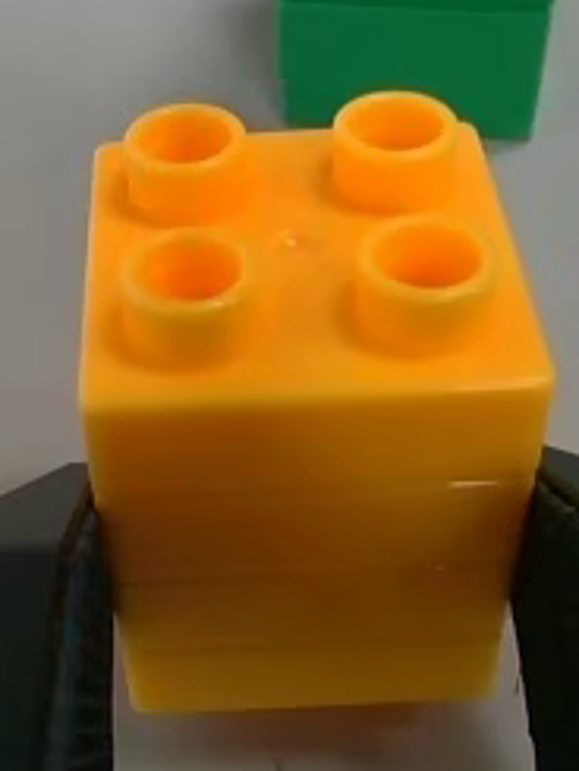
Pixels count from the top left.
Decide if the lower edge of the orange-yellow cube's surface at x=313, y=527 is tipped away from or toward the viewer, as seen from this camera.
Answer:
away from the viewer
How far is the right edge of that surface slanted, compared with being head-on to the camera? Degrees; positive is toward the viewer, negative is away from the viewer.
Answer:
-7
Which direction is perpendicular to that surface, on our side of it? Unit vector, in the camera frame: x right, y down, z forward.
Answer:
x=0.06, y=0.70, z=-0.71
